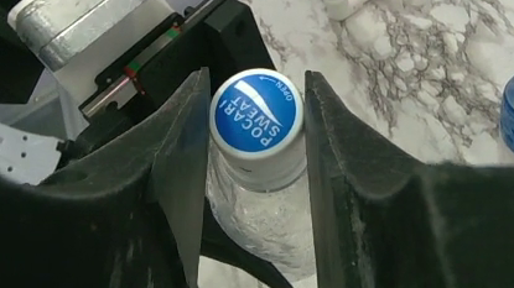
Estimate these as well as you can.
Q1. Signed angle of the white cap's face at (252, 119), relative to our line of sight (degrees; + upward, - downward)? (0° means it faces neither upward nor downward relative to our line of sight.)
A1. 14

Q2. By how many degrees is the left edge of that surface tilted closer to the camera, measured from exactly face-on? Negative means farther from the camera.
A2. -5

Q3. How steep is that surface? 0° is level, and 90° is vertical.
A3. 21°.

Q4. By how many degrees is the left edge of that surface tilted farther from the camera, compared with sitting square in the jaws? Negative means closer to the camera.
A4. 1

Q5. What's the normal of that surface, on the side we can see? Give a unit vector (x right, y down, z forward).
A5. (-0.08, -0.19, -0.98)

